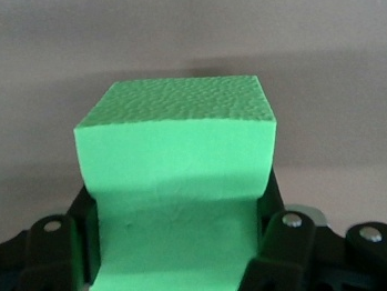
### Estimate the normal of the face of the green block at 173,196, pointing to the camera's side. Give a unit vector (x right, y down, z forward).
(-0.04, 0.37, -0.93)

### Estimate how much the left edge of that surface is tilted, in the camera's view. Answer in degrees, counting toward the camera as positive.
-5

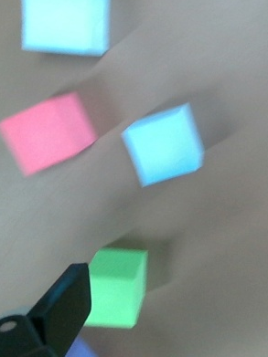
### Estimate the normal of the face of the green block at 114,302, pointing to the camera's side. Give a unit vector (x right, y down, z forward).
(-0.22, 0.32, -0.92)

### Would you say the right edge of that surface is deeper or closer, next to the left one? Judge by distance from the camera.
Closer

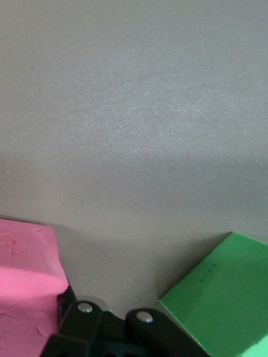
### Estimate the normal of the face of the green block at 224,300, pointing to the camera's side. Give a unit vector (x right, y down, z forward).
(-0.64, -0.71, -0.31)

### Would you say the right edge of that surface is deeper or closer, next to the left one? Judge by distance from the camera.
Closer

